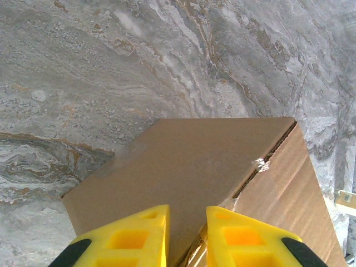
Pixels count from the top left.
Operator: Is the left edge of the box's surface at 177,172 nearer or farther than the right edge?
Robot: Farther
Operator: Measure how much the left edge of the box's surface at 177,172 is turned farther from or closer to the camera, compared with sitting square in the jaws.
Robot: Farther from the camera by 29°
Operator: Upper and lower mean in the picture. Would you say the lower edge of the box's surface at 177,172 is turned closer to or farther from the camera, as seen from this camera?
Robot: Closer to the camera
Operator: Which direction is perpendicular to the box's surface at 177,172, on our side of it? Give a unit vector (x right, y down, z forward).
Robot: [-0.50, -0.78, -0.37]
